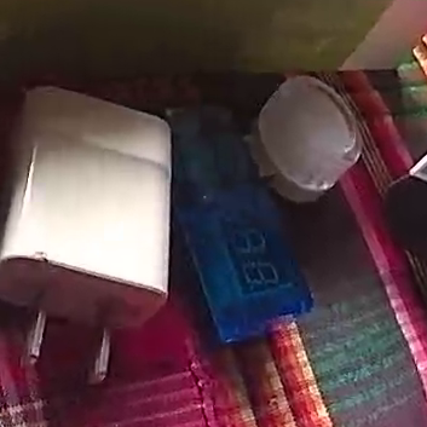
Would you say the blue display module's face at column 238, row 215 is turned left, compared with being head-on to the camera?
No
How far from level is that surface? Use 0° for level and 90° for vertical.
3 deg
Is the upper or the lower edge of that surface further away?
Upper
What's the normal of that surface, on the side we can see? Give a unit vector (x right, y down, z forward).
[0.54, -0.51, -0.67]
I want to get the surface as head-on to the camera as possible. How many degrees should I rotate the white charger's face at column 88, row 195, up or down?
Turn it 32 deg down
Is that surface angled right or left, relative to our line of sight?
Right
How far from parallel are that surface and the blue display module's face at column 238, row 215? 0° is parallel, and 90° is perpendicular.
5 deg
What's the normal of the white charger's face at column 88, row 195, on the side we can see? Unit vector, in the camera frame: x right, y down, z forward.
[0.48, -0.48, -0.73]
